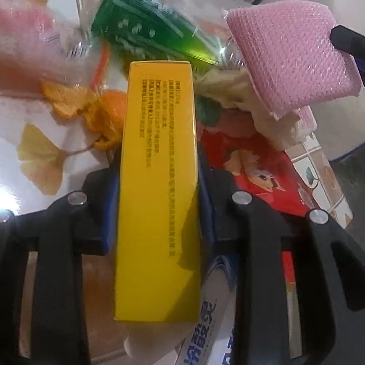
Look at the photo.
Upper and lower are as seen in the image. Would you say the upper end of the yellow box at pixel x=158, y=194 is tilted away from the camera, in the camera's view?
Yes
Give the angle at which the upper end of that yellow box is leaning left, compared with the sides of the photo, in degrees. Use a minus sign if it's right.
0
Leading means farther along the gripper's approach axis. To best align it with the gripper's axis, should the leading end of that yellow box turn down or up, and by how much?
Turn it down by 40°
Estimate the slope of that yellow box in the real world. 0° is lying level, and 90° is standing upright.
9°
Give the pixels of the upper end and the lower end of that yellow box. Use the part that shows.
x=159, y=60 and x=158, y=323
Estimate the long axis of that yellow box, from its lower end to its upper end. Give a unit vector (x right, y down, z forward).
(-0.03, -0.97, 0.24)
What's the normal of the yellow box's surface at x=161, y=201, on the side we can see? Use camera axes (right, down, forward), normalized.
(0.06, -0.24, -0.97)
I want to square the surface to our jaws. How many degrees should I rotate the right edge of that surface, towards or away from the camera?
Turn it away from the camera by 2°
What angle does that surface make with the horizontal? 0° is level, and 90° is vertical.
34°
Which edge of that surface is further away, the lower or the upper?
The upper edge
